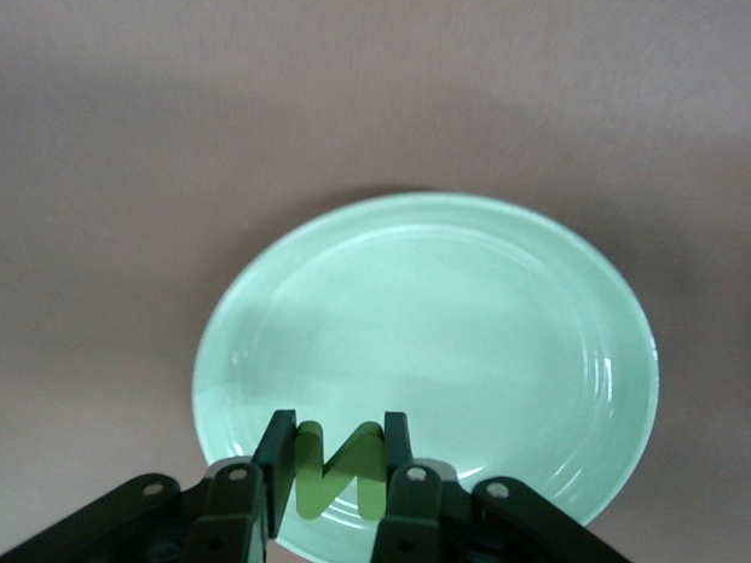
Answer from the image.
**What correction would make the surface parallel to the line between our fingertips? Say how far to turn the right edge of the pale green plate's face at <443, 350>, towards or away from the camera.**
Turn it away from the camera by 1°.

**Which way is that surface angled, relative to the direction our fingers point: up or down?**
Down.

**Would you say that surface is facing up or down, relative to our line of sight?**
Down.

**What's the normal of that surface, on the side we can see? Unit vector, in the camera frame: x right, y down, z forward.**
[0.00, 0.37, -0.93]

